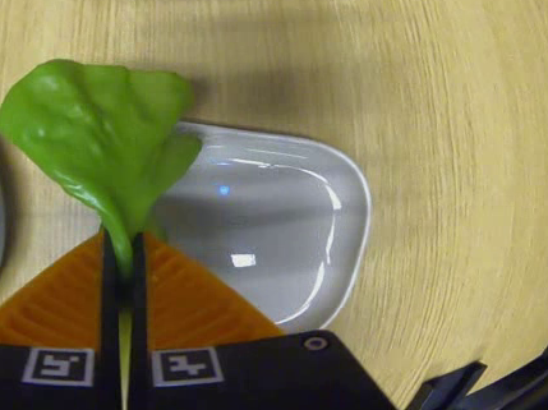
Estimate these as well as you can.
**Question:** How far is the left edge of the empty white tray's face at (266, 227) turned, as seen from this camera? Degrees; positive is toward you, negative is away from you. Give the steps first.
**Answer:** Normal (right, down, forward): x=0.15, y=0.12, z=-0.98
Result: 8

